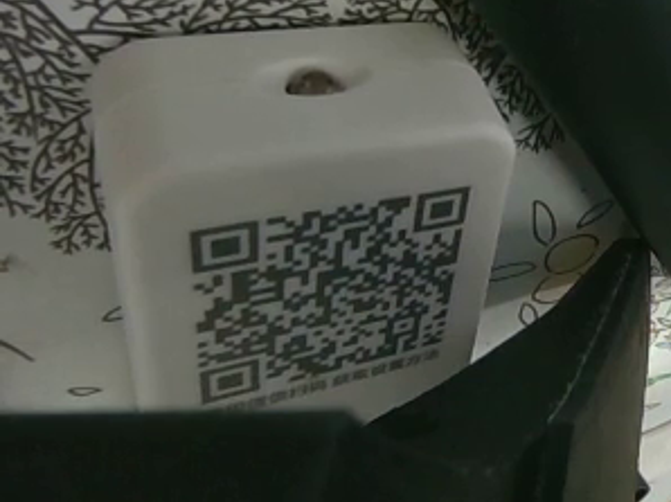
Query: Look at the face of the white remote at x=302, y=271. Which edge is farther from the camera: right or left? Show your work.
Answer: Normal (right, down, forward): (0.27, 0.70, -0.66)
Result: right
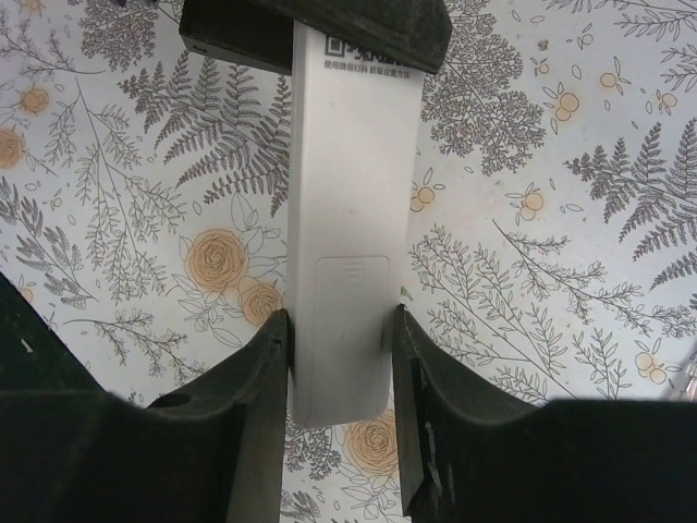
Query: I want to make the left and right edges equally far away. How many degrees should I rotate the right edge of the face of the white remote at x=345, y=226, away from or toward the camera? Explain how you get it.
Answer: Normal (right, down, forward): (0.31, 0.28, -0.91)
Result: turn it 18° toward the camera
